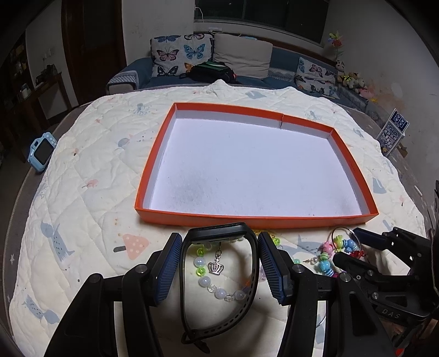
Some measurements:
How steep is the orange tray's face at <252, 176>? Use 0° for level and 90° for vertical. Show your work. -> Normal (right, down, forward): (0.09, -0.61, -0.79)
Up: (0.07, -0.62, -0.78)
Result: 1 deg
